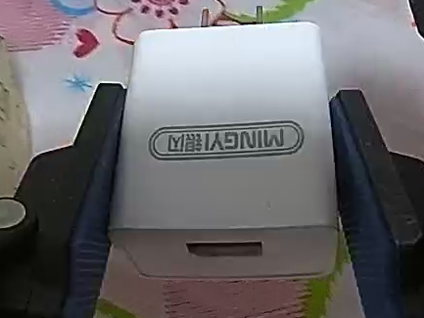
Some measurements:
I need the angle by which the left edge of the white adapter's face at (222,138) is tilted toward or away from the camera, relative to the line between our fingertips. 7° away from the camera
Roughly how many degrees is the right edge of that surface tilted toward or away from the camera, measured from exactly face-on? 6° toward the camera
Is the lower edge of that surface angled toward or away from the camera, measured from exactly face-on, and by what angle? 26° toward the camera
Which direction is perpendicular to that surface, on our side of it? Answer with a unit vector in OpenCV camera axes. (-0.12, -0.41, -0.90)
